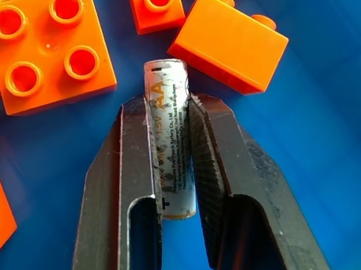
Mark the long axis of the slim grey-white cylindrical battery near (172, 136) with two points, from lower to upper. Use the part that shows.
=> (180, 219) and (164, 59)
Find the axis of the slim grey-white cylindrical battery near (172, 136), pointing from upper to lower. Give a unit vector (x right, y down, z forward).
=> x=0.08, y=0.97, z=0.22
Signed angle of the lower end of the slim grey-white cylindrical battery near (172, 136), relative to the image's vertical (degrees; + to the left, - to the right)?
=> -6
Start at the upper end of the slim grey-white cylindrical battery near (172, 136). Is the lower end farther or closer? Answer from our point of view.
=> farther
